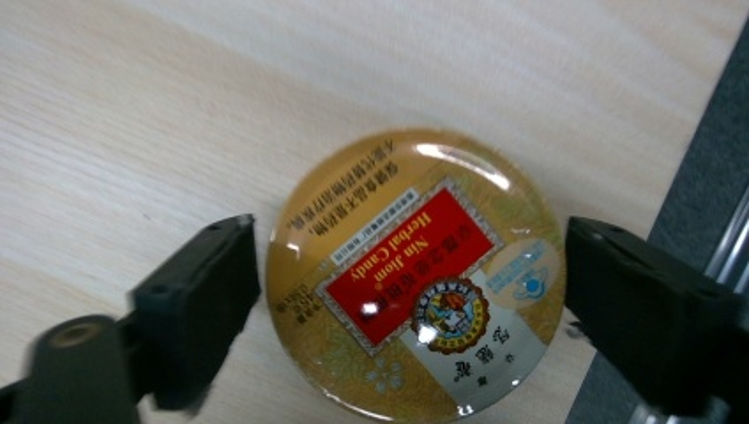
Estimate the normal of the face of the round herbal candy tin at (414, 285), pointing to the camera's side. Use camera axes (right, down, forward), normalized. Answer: x=0.03, y=0.03, z=-1.00
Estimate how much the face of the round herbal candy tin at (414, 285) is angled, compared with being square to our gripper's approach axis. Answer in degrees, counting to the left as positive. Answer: -2
